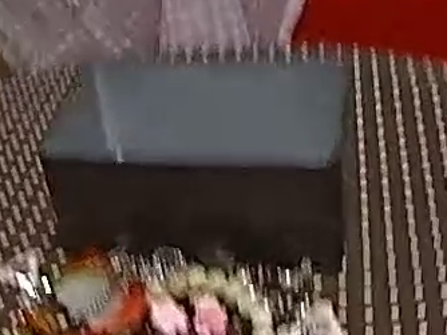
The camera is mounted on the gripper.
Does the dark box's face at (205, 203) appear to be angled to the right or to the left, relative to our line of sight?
To the left
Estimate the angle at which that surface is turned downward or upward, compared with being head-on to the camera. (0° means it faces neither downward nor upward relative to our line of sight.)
Downward by 39 degrees
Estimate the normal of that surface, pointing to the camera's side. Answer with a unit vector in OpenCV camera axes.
(-0.15, 0.58, -0.80)
